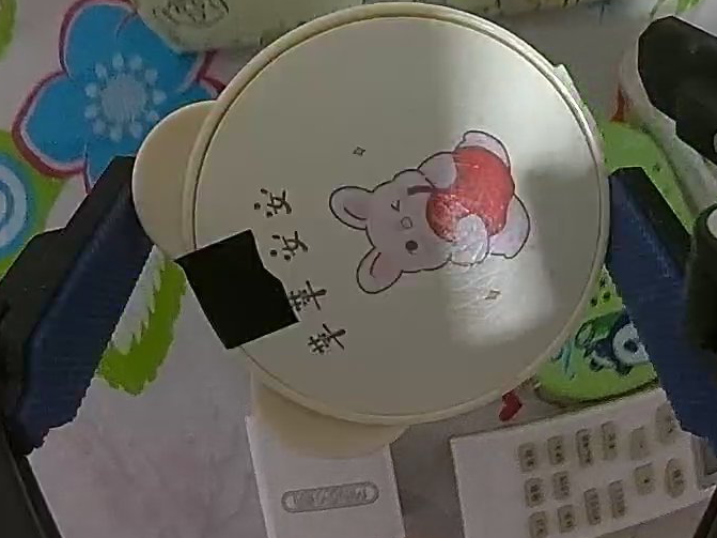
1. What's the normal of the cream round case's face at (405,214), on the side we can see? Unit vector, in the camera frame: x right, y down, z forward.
(0.09, 0.14, -0.99)
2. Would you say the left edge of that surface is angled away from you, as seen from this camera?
No.
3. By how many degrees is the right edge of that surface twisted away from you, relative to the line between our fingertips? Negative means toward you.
6
